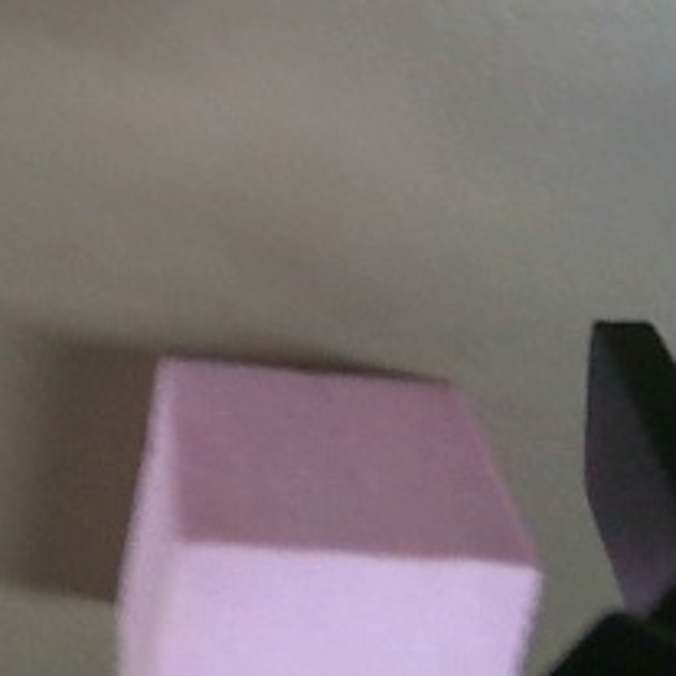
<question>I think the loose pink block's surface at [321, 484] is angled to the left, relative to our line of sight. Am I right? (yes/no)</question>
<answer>No.</answer>
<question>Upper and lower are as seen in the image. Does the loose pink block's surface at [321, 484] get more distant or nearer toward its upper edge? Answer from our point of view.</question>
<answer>More distant.</answer>
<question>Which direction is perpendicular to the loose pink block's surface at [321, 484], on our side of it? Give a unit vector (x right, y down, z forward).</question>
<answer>x=0.18, y=-0.87, z=-0.45</answer>
